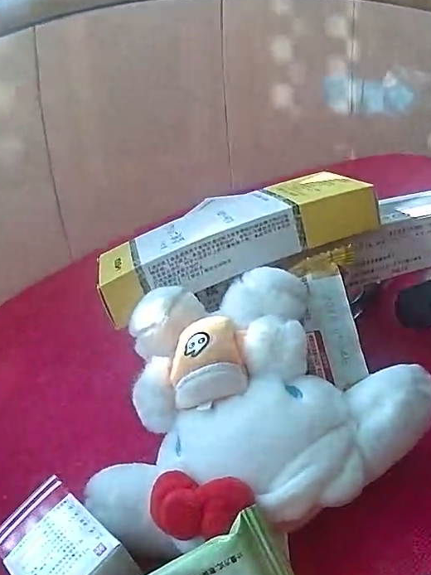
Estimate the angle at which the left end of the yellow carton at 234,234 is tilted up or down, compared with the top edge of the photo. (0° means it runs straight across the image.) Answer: 18° down
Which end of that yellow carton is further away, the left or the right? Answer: right
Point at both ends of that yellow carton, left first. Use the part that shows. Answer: 98,288 and 376,198
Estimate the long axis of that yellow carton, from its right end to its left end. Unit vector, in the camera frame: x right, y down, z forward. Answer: x=-0.93, y=0.33, z=-0.16
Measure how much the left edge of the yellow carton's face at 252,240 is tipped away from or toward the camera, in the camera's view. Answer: 17° toward
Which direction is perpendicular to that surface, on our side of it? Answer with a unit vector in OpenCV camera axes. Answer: x=0.23, y=0.14, z=-0.96
